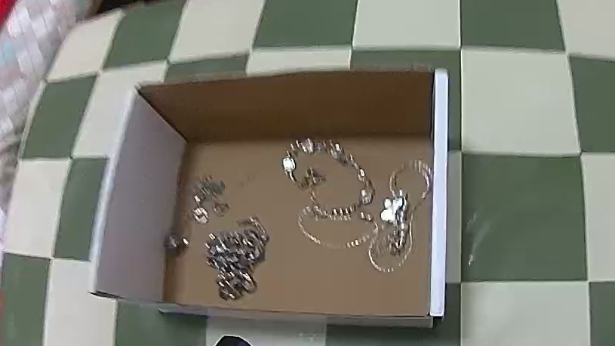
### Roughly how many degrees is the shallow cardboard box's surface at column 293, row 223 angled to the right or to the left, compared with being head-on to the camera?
left by 17°

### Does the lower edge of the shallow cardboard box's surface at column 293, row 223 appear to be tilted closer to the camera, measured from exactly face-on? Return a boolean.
true

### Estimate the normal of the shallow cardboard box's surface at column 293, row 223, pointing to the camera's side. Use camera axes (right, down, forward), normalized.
[-0.24, -0.37, -0.90]

